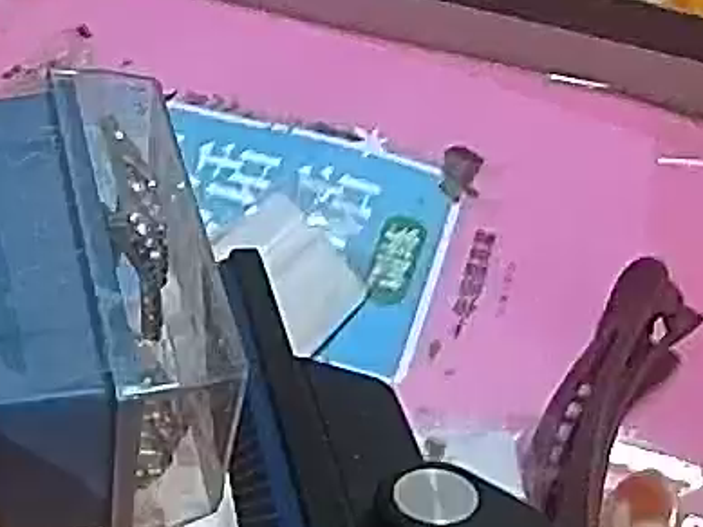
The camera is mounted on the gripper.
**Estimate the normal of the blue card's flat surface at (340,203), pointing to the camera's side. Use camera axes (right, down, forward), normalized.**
x=0.13, y=-0.67, z=-0.73

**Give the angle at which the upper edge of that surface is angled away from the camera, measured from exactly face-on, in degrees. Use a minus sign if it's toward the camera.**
46

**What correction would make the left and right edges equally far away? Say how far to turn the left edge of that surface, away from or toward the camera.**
Turn it away from the camera by 10 degrees.

